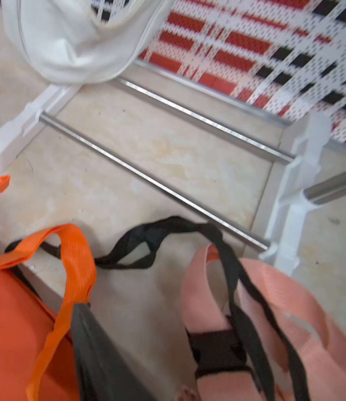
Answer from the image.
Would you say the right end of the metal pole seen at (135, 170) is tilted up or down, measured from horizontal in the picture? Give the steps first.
Ends: right (267, 248); left (40, 114)
Result: Down.
